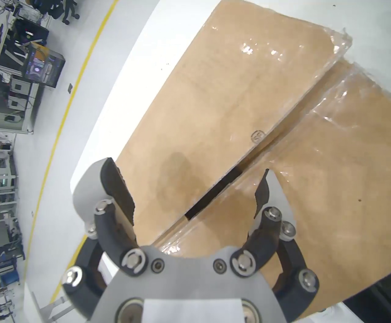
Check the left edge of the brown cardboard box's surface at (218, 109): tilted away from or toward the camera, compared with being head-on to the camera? away from the camera
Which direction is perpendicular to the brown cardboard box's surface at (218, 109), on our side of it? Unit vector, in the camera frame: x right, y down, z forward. x=-0.44, y=0.02, z=-0.90
